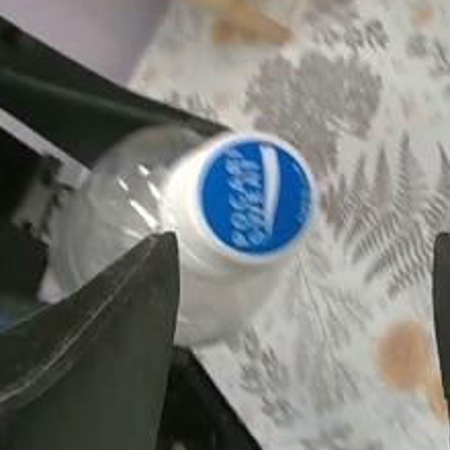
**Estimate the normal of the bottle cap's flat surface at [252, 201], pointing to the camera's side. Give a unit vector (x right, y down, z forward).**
x=0.53, y=-0.02, z=-0.85

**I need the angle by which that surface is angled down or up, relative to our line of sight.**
3 deg up

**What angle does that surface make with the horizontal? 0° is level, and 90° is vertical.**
84 deg

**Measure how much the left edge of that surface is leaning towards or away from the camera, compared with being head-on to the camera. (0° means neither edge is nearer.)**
34 deg towards

